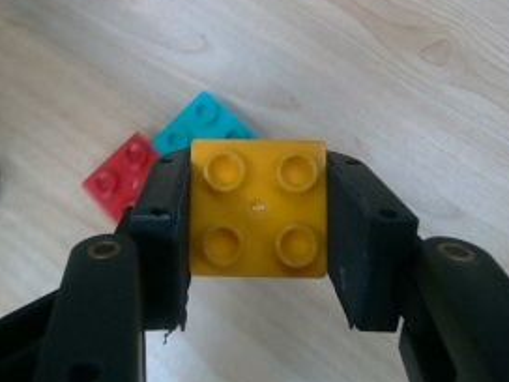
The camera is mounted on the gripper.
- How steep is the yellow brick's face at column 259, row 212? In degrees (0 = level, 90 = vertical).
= 6 deg
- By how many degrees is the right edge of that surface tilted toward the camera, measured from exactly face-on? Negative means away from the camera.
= -4
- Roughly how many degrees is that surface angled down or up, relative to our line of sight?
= 3 deg down
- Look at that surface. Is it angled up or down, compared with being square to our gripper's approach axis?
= up
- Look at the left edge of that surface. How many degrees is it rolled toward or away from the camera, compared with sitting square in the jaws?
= 3 deg away
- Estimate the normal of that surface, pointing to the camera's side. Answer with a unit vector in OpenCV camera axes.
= (0.06, 0.00, -1.00)
